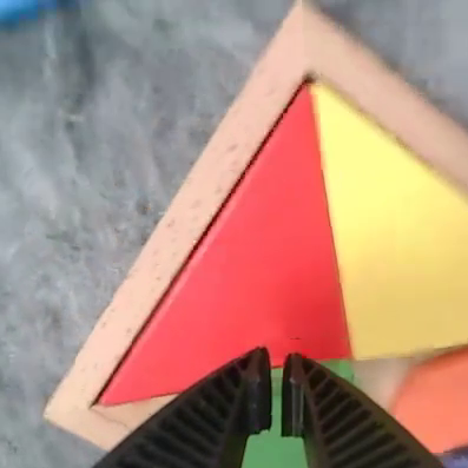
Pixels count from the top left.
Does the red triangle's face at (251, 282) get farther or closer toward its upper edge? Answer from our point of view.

Closer.

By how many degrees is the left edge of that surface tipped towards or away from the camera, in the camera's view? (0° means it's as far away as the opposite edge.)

Away from the camera by 6 degrees.

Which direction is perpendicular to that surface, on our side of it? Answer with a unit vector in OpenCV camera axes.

(-0.12, 0.27, -0.95)

